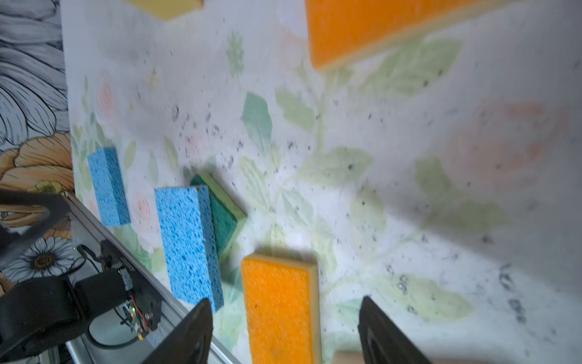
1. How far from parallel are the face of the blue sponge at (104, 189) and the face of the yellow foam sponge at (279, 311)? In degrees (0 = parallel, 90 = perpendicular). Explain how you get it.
Normal (right, down, forward): (-0.46, 0.11, -0.88)
Other normal: (-0.48, 0.11, -0.87)
Result: 1°.
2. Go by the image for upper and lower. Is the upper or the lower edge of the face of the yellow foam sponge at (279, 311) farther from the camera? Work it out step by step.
Normal (right, down, forward): (-0.48, 0.11, -0.87)
Result: The lower edge.
